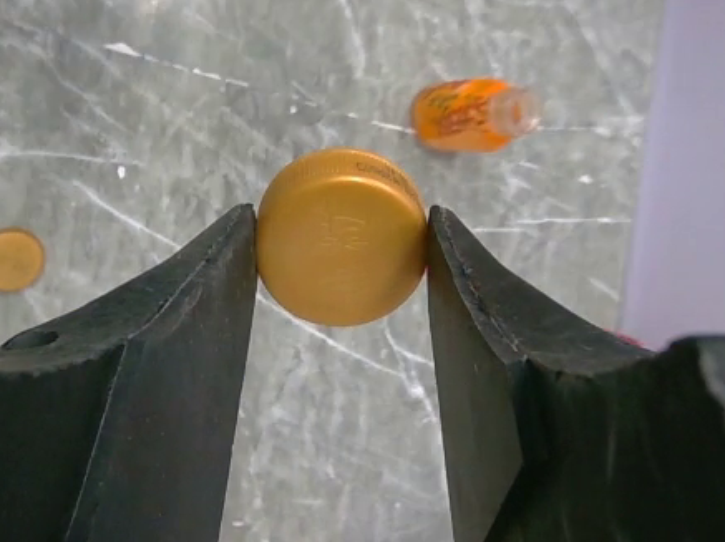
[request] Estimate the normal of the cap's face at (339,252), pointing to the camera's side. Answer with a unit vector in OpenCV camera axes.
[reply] (0.04, 0.54, -0.84)
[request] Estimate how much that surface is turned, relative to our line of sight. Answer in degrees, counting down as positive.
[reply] 31
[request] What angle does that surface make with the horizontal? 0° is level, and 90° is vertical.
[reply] 36 degrees
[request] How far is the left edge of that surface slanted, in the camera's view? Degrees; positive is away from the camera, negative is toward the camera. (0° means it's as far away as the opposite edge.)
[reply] 0
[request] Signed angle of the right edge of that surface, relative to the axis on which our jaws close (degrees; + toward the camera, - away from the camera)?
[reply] -3
